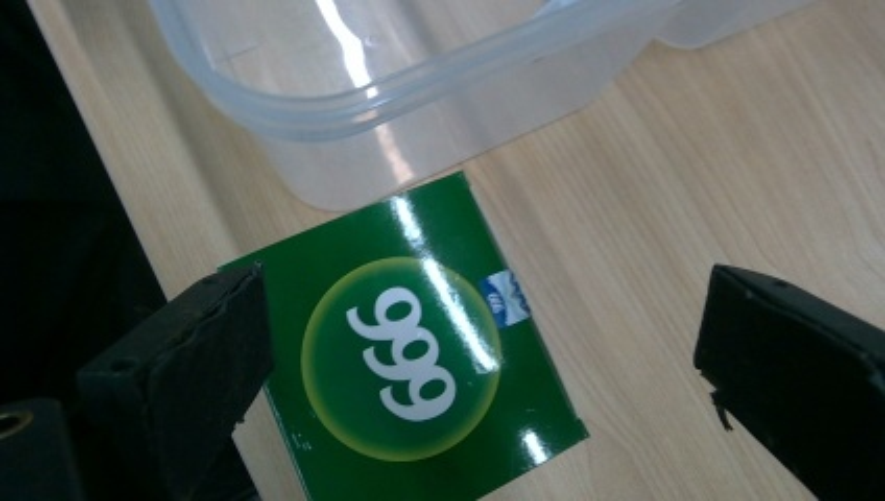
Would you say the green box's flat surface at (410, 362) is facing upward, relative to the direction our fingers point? yes
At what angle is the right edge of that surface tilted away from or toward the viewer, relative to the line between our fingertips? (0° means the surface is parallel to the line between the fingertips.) 3 degrees away
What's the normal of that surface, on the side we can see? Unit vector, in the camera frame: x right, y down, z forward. [0.07, -0.18, -0.98]
